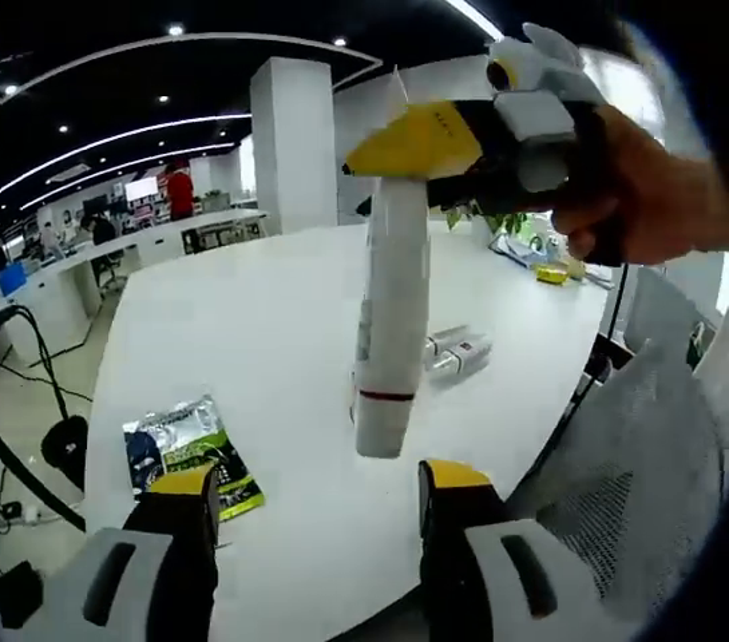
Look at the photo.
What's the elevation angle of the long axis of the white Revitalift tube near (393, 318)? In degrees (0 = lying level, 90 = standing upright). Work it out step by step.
Ends: upper (398, 179); lower (375, 457)
Axis, lower to upper (right, down, forward): [0.08, -0.99, -0.11]
Up: [0.03, -0.88, -0.47]
Result: 68 deg
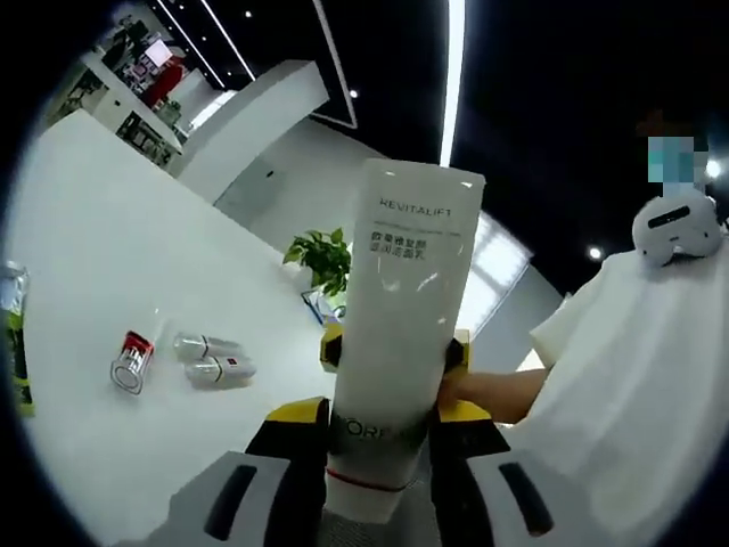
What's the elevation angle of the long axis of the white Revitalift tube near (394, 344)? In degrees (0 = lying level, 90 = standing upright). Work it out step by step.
Ends: upper (424, 163); lower (353, 520)
Axis, lower to upper (right, down, forward): [0.17, -0.99, -0.01]
Up: [0.69, -0.73, 0.05]
Result: 56 deg
